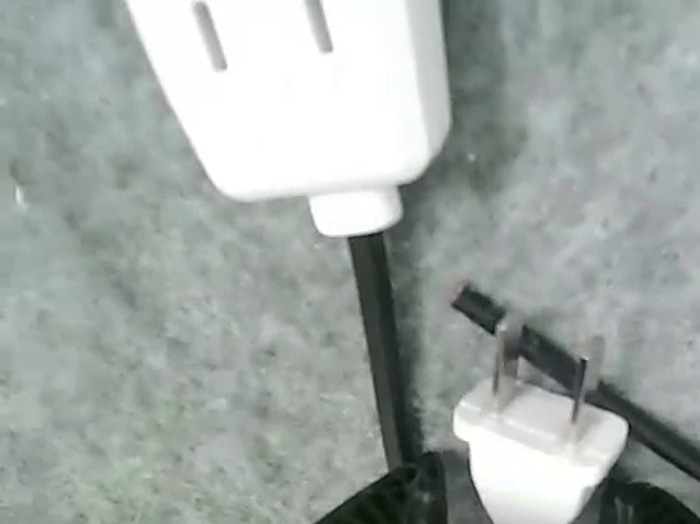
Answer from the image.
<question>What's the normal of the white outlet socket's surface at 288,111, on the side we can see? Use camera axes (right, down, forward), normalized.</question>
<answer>x=-0.26, y=0.43, z=-0.87</answer>
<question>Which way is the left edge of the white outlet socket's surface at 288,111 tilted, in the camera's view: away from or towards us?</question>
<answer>away</answer>
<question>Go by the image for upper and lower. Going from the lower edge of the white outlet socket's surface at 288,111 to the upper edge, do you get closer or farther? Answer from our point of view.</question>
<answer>closer</answer>
